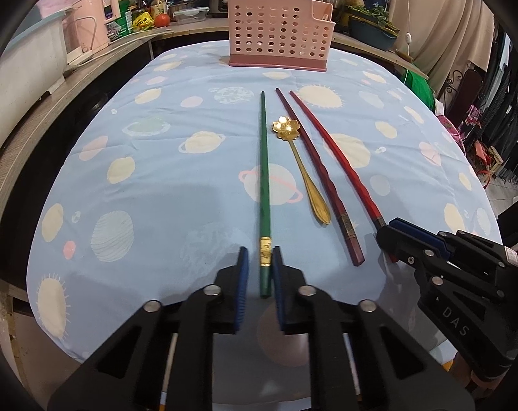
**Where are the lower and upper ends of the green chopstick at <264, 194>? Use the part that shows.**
<265, 297> and <262, 91>

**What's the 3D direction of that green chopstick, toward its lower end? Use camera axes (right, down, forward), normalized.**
[0.00, 0.86, -0.51]

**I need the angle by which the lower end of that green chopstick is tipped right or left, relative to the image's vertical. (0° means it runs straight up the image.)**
1° right

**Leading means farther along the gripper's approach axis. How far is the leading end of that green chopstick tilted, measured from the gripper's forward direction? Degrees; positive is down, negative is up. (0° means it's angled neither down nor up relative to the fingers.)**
-43

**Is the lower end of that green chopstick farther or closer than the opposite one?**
Closer

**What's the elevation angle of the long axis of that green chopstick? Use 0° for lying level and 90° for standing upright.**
0°

